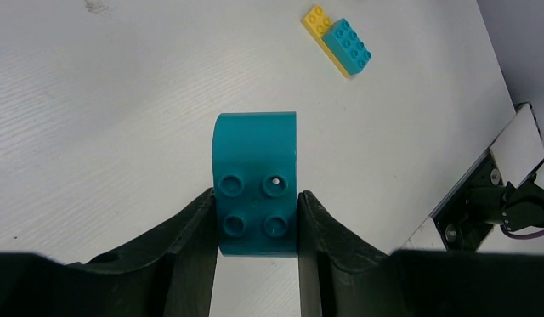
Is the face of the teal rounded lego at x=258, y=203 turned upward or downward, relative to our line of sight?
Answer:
Down
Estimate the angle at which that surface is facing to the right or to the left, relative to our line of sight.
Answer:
Left by 5 degrees
